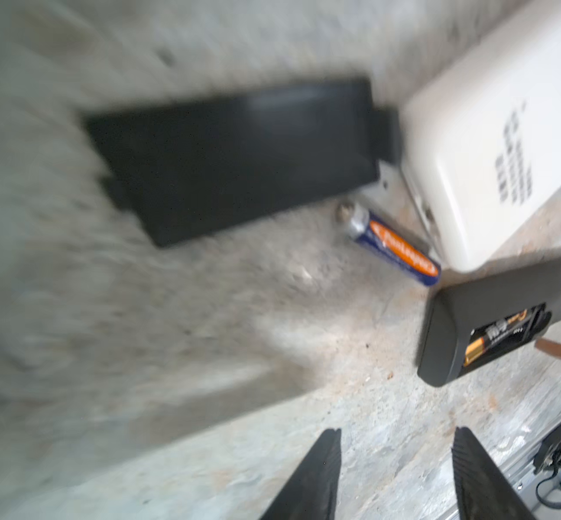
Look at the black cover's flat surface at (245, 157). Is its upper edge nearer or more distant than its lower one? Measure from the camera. nearer
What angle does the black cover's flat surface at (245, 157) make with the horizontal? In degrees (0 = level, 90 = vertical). 0°
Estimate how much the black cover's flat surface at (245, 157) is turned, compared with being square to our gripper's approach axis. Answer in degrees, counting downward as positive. 6
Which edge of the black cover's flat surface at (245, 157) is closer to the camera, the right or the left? left
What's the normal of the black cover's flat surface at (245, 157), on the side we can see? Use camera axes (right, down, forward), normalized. [0.23, 0.41, -0.88]
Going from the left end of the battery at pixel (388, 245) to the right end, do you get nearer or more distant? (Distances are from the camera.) more distant
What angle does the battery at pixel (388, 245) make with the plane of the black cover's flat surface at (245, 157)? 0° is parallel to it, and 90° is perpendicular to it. 1°
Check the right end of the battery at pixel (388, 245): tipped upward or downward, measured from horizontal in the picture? down
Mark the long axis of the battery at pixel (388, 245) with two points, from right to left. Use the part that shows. (437, 281) and (337, 207)
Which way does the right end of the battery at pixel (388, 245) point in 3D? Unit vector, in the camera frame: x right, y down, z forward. [0.83, 0.40, 0.40]
